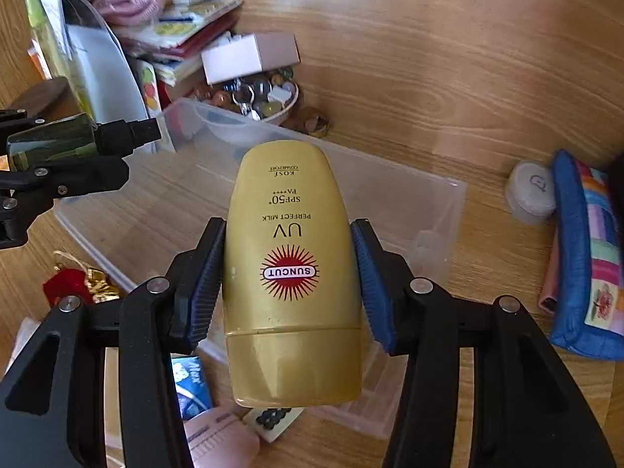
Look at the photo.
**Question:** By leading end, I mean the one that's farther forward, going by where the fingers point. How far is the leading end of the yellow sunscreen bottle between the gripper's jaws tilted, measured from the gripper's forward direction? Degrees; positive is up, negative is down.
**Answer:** 34

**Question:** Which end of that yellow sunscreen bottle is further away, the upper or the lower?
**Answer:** upper

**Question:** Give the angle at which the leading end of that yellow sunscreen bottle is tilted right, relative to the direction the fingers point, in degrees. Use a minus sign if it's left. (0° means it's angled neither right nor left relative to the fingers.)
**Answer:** -2

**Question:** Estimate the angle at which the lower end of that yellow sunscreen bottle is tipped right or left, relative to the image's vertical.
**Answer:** 3° right

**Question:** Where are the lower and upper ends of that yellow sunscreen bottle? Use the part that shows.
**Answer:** x=297, y=406 and x=285, y=140

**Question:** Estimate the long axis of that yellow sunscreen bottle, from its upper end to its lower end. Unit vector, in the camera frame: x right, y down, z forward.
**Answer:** [0.08, 0.90, -0.43]

